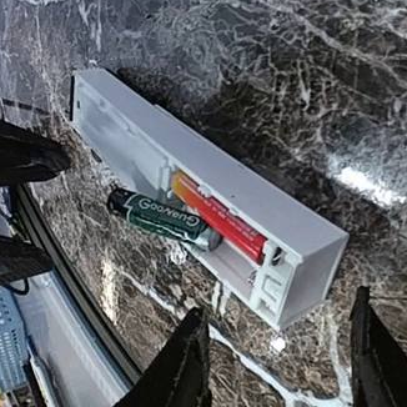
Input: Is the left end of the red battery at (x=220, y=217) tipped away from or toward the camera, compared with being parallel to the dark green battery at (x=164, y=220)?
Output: away from the camera
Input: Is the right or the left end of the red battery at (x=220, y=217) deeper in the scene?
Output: the left end
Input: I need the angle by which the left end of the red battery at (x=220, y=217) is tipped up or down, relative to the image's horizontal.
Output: 39 deg up
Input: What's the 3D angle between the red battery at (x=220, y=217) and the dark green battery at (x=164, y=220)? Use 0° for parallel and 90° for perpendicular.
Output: 21 deg
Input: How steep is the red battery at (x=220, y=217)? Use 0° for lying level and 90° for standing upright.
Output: 1 deg
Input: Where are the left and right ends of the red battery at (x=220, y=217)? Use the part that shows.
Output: (x=172, y=178) and (x=268, y=255)
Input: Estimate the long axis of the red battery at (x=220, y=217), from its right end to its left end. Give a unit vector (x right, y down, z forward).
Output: (-0.61, -0.49, 0.62)
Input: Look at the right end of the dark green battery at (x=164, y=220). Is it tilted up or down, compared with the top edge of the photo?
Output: down
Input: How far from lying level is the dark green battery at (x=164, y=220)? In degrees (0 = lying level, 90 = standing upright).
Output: 22 deg
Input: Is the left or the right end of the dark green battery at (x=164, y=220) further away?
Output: the left end
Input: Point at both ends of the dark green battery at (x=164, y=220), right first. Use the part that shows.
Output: (x=221, y=242) and (x=109, y=196)
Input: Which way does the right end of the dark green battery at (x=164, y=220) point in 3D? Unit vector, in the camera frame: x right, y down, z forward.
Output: (0.86, 0.30, -0.42)
